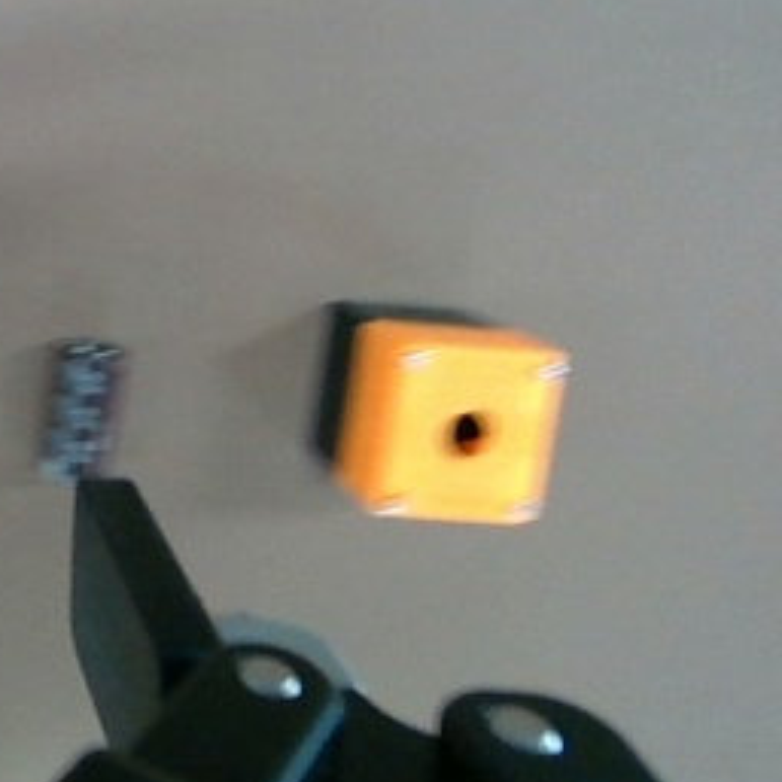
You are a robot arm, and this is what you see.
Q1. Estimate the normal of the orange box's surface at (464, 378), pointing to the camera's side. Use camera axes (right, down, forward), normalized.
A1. [0.47, 0.33, -0.82]

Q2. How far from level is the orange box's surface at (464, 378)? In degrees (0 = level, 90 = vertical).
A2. 2°

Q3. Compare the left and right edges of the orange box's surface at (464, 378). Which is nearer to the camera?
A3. Left

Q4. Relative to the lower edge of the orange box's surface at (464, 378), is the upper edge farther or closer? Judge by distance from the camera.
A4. Closer

